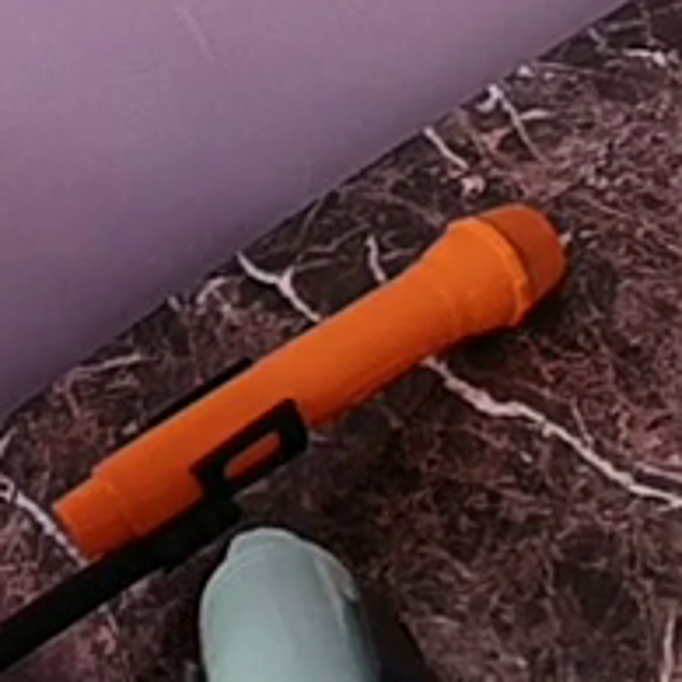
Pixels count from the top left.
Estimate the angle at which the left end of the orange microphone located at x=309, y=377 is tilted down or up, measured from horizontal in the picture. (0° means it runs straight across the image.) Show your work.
Ends: left x=63, y=524; right x=557, y=235
Result: Down by 30°.

